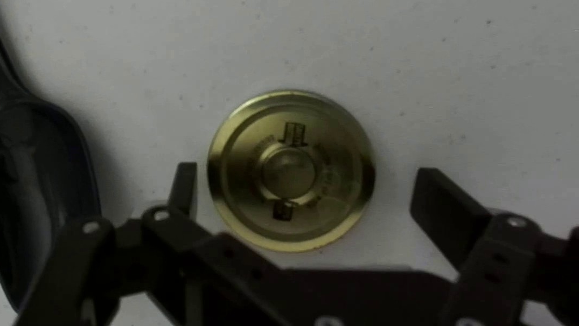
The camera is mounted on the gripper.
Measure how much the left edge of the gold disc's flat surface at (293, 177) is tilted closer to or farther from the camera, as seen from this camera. Closer by 2 degrees
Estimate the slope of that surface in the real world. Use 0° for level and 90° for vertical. 0 degrees
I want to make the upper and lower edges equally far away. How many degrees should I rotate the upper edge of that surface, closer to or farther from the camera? Turn it farther from the camera by 14 degrees
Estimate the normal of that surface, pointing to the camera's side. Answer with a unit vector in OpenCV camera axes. [0.03, 0.22, -0.98]
